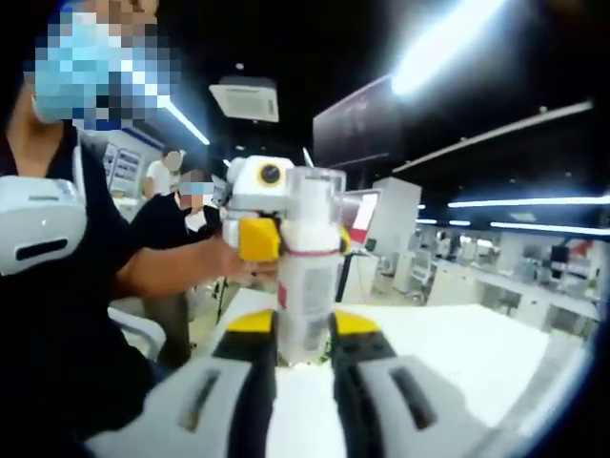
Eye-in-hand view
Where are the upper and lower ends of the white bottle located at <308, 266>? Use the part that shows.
<314, 167> and <299, 364>
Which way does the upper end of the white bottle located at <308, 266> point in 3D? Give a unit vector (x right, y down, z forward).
[0.07, -0.99, -0.12]
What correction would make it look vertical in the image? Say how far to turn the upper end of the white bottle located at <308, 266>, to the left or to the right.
Turn it 4 degrees to the left.
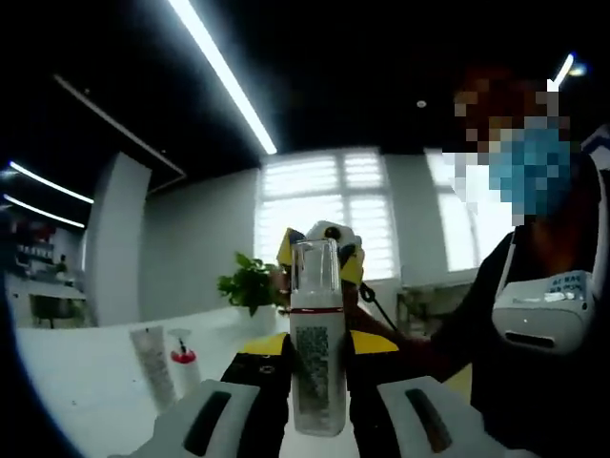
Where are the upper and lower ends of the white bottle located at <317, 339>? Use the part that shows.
<315, 239> and <319, 436>
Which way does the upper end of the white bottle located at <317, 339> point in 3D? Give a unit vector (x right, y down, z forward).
[0.00, -0.93, 0.38]
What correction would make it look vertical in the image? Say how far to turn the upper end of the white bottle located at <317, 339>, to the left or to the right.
Turn it 1 degree to the right.
